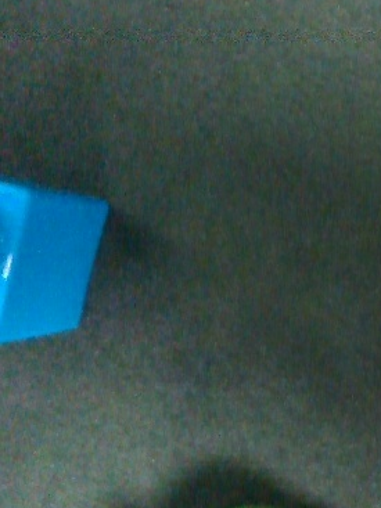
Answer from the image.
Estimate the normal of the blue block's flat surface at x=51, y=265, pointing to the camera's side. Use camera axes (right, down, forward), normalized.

(0.93, 0.22, -0.31)

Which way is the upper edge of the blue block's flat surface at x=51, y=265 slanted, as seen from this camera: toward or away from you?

Toward

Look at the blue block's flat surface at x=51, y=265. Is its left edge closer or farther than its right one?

Closer

